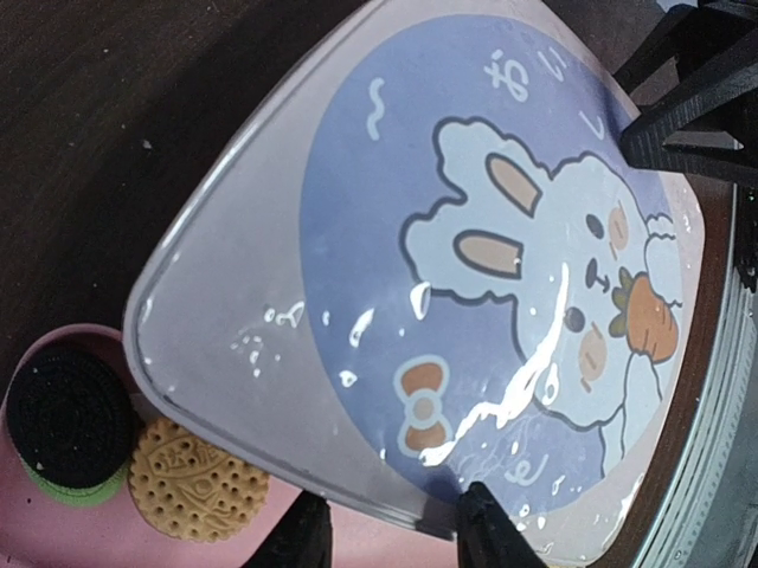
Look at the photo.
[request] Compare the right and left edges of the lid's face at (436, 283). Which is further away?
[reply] right
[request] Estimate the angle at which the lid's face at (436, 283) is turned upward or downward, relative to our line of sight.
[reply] up by 6°
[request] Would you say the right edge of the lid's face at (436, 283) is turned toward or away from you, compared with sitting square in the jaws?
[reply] away
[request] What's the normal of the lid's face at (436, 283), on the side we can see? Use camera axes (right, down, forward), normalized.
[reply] x=0.37, y=-0.09, z=-0.93
